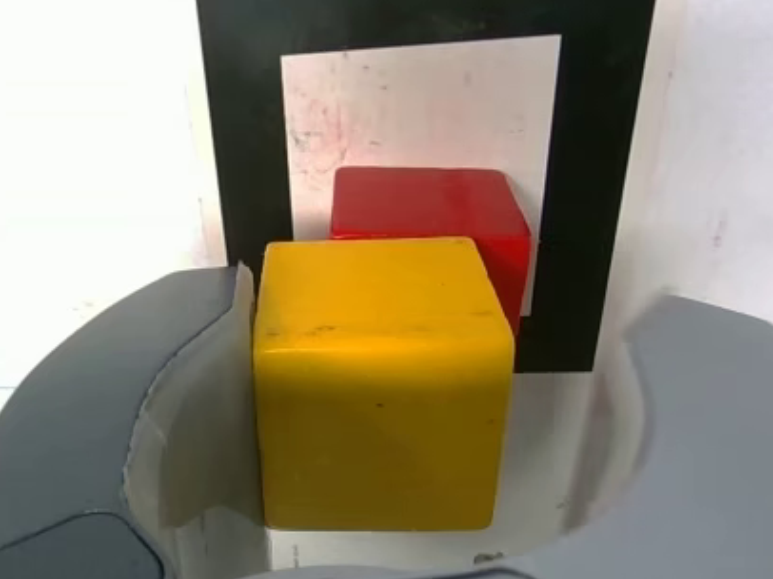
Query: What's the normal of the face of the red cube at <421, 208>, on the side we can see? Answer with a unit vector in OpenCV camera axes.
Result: (0.05, -0.87, -0.49)
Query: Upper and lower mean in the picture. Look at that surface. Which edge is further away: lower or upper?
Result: The upper edge.
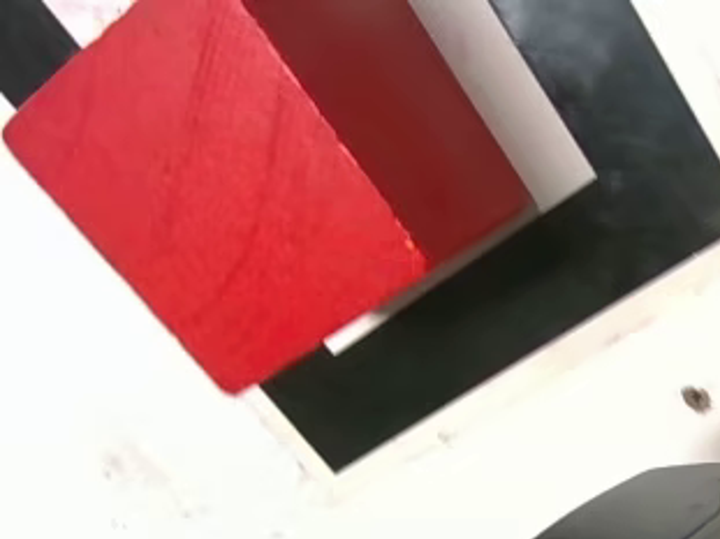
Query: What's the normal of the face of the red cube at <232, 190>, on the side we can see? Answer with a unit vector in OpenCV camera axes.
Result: (-0.44, 0.29, -0.85)
